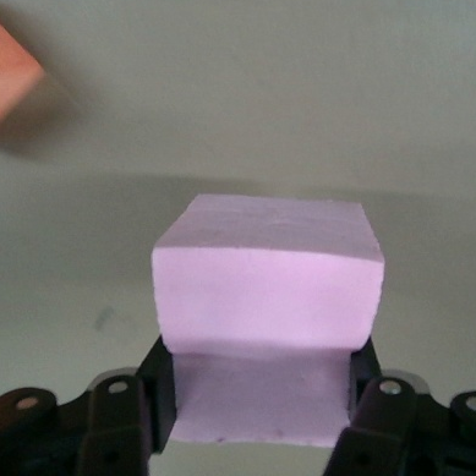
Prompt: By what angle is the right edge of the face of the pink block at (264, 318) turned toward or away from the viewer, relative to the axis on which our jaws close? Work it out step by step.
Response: Normal (right, down, forward): [-0.10, 0.40, -0.91]
Line between the fingertips: [0.99, -0.01, -0.13]
Result: 0 degrees

